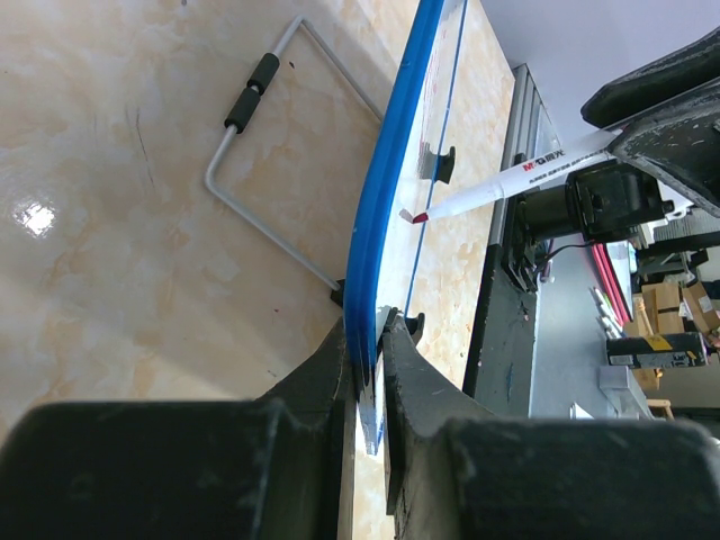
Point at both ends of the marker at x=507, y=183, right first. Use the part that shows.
x=616, y=138 and x=413, y=223
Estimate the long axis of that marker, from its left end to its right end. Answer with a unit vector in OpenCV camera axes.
(0.88, -0.35, -0.33)
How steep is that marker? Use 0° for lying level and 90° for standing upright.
69°
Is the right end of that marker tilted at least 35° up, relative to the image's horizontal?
Nope
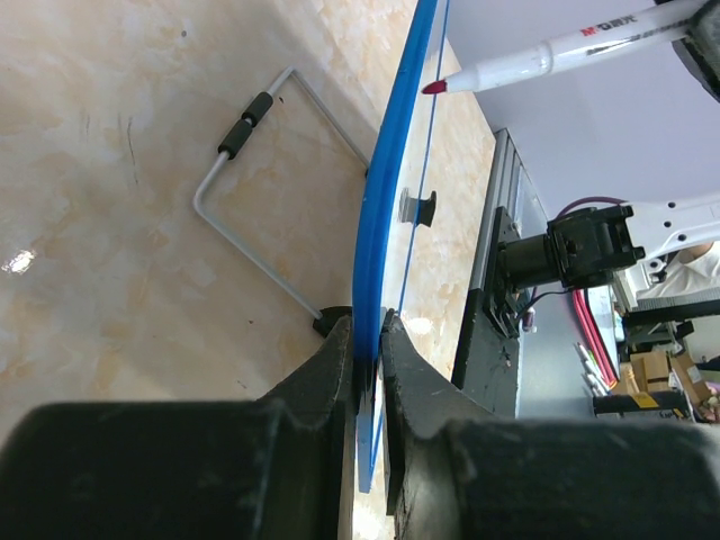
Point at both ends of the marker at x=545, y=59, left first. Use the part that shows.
x=422, y=94 and x=704, y=12
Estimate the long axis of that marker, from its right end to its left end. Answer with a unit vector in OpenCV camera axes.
(-0.96, 0.25, 0.10)
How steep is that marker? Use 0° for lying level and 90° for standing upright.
60°
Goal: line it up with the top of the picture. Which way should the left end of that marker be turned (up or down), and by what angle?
Turn it 16° up
